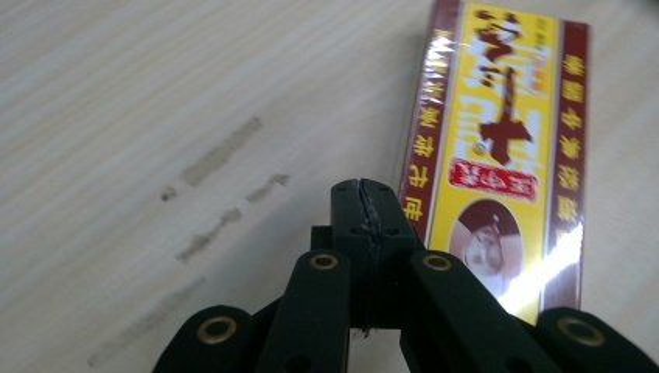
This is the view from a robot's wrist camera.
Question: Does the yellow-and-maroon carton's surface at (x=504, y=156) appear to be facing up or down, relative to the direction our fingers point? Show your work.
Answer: Normal (right, down, forward): [-0.03, -0.22, -0.98]
Fingers: [0.00, -0.30, 0.95]
Result: Up.

